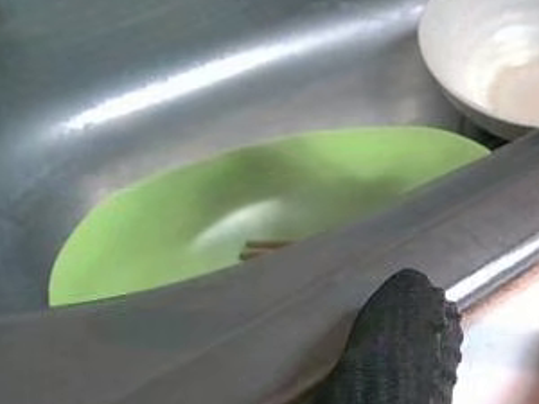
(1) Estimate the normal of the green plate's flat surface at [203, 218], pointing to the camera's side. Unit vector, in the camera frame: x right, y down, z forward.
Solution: x=-0.17, y=-0.74, z=-0.66
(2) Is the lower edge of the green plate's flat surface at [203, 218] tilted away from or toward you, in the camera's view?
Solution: toward
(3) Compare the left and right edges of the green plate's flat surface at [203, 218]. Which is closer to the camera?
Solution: right
